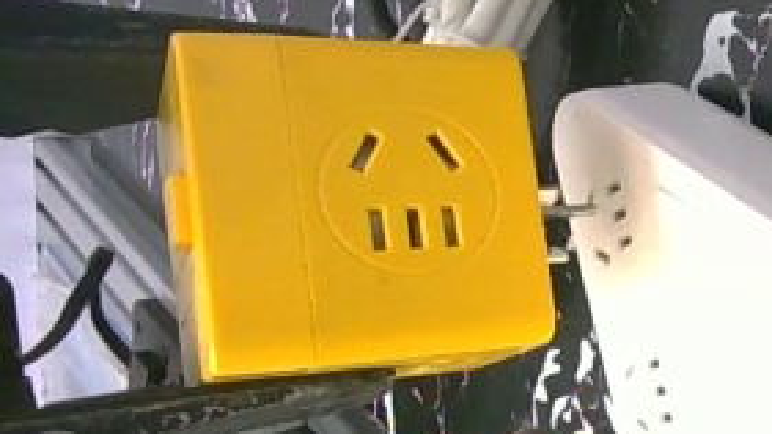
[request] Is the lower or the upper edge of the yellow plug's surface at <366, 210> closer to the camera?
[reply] the lower edge
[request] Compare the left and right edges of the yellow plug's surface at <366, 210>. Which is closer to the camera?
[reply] the left edge
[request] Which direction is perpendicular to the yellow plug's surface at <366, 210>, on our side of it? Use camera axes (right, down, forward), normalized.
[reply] [0.20, -0.20, -0.96]
